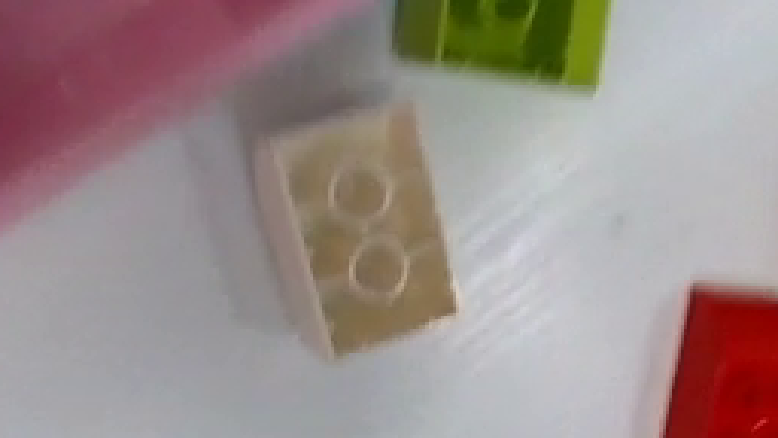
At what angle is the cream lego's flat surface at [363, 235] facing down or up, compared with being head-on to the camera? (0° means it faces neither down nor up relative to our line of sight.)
Down by 8°.

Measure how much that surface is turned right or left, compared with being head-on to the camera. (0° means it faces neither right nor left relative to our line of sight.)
Right by 18°.

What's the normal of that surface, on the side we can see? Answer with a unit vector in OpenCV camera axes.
x=0.32, y=0.11, z=-0.94

